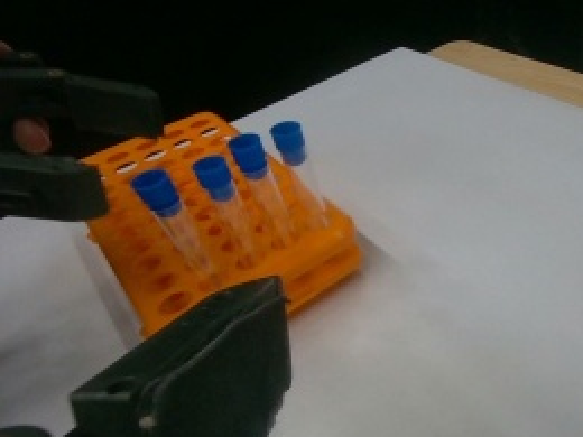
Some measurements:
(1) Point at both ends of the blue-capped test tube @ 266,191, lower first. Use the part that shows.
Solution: 292,243 and 239,135
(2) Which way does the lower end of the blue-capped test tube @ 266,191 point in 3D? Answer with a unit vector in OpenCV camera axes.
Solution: x=0.30, y=0.71, z=0.64
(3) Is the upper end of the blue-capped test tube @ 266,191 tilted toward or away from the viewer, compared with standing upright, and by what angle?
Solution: 6° toward
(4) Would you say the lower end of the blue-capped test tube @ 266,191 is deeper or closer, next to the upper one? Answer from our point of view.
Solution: Deeper
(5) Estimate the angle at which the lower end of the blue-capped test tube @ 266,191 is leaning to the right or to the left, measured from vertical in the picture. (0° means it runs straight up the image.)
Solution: 26° right
